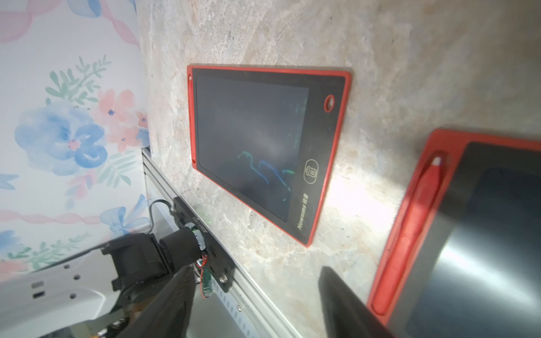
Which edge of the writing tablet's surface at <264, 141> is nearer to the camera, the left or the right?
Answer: right
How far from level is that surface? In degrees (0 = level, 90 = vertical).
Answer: 1°
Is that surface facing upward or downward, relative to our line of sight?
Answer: down
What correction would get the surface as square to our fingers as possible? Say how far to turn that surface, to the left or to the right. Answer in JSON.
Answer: {"turn": "right", "degrees": 45}
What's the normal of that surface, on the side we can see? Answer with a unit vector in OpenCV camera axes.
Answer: (-0.67, 0.23, -0.71)
